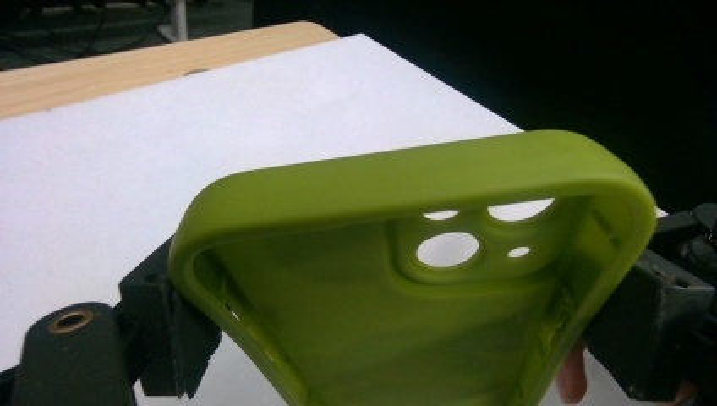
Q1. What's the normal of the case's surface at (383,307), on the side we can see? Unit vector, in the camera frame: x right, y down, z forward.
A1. [0.04, 0.63, -0.78]

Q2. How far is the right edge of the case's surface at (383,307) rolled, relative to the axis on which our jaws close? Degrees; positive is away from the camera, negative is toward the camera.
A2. 2

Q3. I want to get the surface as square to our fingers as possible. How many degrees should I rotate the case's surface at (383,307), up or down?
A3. Turn it up by 21 deg

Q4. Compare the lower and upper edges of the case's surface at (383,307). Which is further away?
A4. Lower

